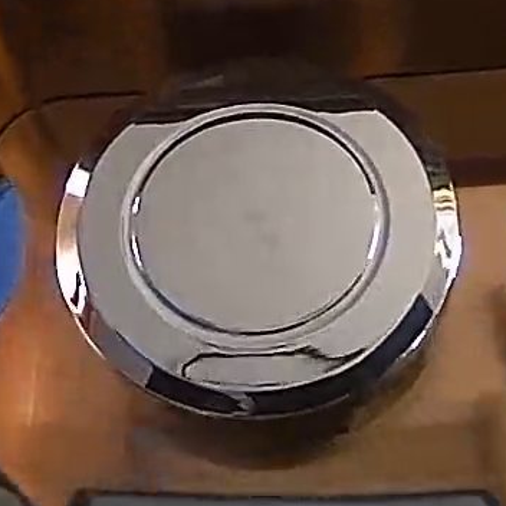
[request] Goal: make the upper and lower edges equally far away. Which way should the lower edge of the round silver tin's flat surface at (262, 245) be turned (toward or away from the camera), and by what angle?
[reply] turn it 23° away from the camera
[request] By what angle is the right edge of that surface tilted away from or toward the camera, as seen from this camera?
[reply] 6° toward
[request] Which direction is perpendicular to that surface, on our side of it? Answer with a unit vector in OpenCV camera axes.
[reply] [-0.10, -0.38, -0.92]
